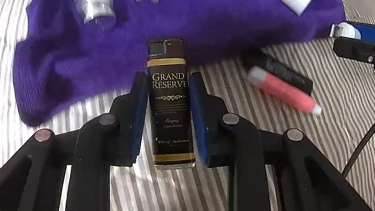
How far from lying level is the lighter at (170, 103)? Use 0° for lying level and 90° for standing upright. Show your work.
Ends: upper (167, 38); lower (173, 167)
Axis, lower to upper (right, down, forward): x=-0.07, y=-0.99, z=0.14
Up: x=0.15, y=-0.21, z=-0.97
Result: 3°
